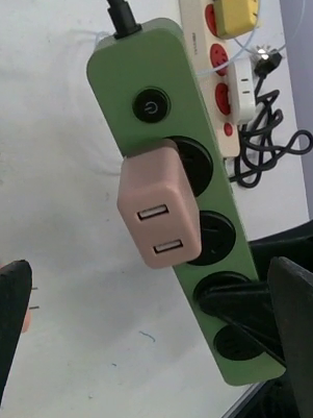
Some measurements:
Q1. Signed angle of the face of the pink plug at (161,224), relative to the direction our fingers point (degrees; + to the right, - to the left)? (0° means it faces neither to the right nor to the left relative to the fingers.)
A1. 3

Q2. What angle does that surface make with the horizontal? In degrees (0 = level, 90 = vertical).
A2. 56°

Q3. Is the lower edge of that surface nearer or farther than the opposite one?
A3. farther

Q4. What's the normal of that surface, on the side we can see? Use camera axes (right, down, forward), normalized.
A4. (0.03, 0.51, -0.86)

